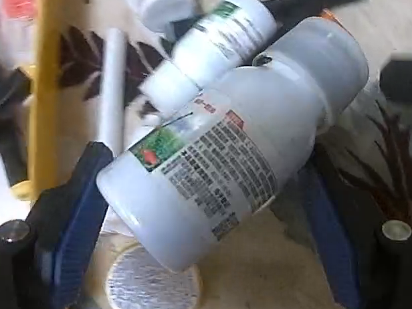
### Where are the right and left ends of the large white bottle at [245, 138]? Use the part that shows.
[351, 37] and [132, 233]

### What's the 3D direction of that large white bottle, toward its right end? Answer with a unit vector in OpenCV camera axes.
[0.73, -0.63, 0.26]

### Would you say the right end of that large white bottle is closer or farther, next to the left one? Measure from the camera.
farther

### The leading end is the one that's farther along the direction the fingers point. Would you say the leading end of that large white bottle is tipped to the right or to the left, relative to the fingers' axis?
right

